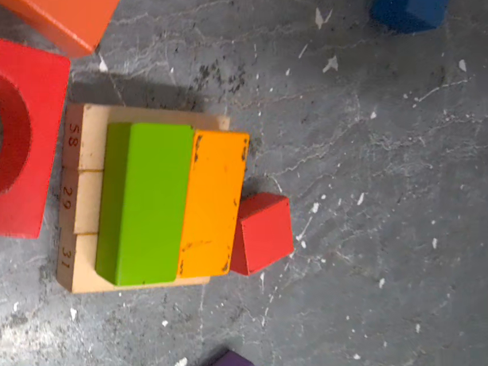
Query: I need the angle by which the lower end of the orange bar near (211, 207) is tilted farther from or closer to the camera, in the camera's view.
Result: 9 degrees farther.
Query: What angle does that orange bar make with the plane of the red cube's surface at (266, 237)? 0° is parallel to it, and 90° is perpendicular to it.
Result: 1 degree.
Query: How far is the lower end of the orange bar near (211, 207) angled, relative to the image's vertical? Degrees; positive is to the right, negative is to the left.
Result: -7
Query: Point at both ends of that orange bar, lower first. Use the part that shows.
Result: (201, 283) and (221, 131)
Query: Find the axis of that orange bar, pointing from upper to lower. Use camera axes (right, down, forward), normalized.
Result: (-0.11, 0.99, 0.10)
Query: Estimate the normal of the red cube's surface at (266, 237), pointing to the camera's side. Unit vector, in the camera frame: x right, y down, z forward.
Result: (0.76, 0.13, -0.64)
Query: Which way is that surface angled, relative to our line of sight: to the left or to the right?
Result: Right.
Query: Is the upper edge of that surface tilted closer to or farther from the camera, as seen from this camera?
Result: Closer.
